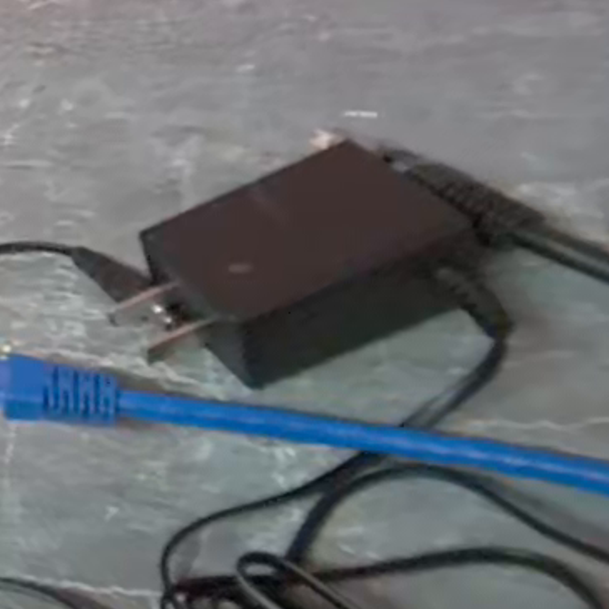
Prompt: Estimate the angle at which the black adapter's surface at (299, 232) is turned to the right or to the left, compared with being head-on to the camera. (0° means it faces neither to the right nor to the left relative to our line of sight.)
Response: 6 degrees left.

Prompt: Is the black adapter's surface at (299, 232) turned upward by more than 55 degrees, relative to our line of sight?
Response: No.

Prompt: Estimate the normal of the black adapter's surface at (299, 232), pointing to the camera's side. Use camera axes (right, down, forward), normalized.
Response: x=-0.06, y=-0.64, z=-0.77

